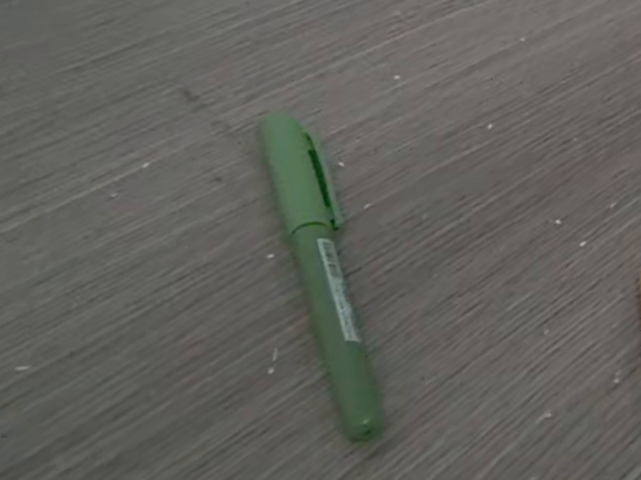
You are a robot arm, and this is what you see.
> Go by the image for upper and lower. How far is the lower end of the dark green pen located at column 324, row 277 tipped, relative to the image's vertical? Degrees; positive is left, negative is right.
-14
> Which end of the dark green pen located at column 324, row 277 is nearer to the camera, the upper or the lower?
Lower.
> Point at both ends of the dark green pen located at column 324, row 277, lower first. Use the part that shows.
column 365, row 439 and column 281, row 112
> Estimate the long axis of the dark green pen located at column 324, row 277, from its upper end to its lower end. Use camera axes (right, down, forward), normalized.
[0.18, 0.72, -0.67]
